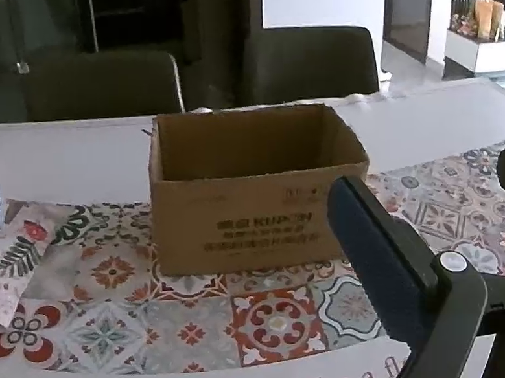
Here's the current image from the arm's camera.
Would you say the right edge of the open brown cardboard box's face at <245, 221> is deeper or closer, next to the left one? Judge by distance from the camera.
Deeper
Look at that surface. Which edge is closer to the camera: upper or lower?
The upper edge
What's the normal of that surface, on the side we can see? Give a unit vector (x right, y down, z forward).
[0.15, 0.61, -0.78]
